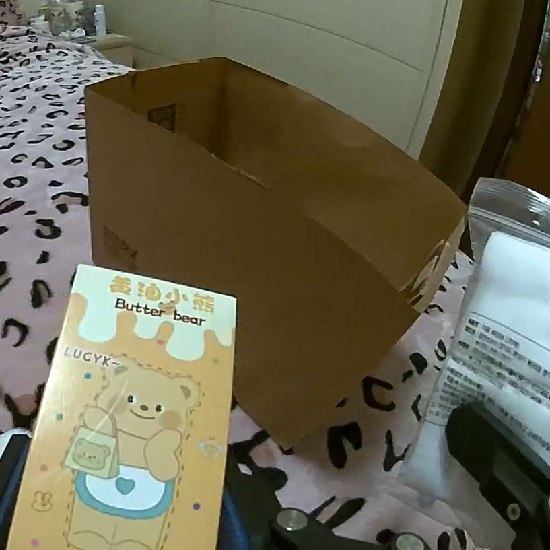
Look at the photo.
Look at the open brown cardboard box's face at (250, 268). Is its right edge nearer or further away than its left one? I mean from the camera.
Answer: nearer
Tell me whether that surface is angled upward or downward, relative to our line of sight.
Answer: down
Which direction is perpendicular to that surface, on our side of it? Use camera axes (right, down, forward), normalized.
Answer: [-0.57, 0.45, -0.68]
